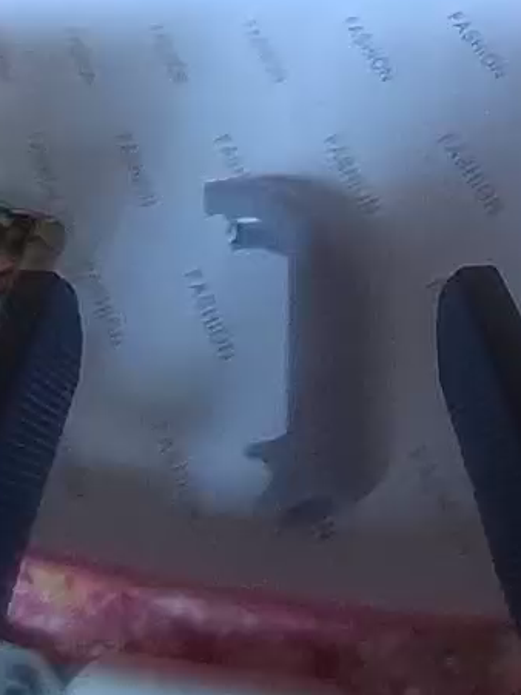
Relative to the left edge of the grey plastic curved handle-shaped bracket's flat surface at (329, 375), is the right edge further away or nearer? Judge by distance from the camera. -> Nearer.
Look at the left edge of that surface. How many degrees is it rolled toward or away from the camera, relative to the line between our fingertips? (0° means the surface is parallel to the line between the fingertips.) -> Away from the camera by 16°.
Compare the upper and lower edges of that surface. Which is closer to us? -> The lower edge.
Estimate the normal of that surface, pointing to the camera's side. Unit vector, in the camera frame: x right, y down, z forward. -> x=-0.28, y=-0.34, z=-0.90
